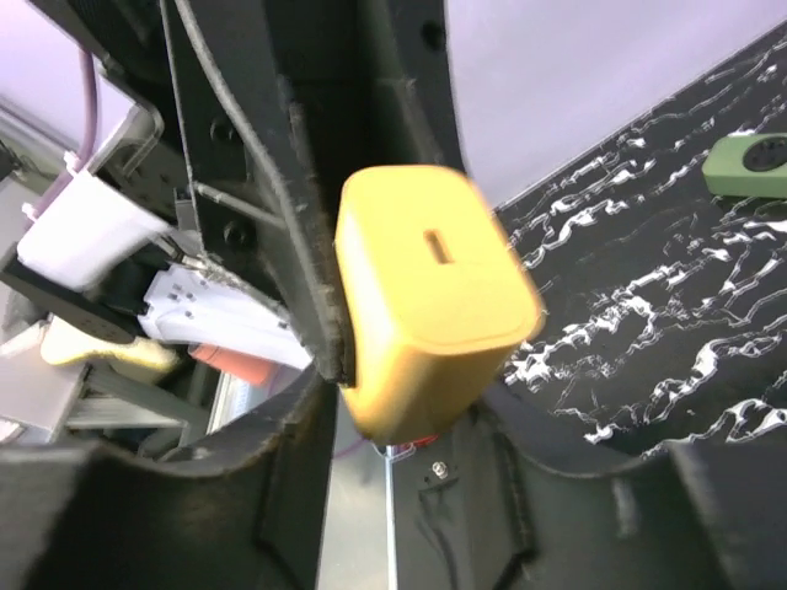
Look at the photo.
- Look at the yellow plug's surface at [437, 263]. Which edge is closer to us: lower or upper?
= the lower edge
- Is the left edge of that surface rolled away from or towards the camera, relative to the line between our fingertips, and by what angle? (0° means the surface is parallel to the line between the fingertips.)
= towards the camera by 3°
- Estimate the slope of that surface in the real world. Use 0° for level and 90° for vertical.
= 45°
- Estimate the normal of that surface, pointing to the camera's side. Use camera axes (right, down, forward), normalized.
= [0.04, -0.52, -0.85]
